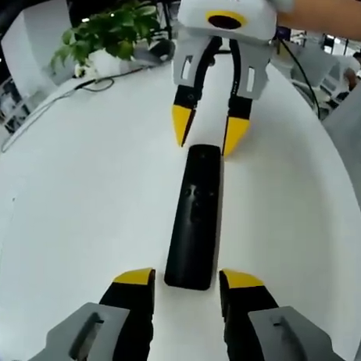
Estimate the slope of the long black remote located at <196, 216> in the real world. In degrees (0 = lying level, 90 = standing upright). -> 1 degree.
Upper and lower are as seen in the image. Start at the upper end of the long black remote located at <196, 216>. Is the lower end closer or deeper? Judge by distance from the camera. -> Closer.
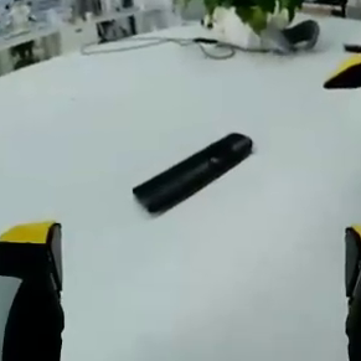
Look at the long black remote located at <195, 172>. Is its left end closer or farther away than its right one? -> Closer.
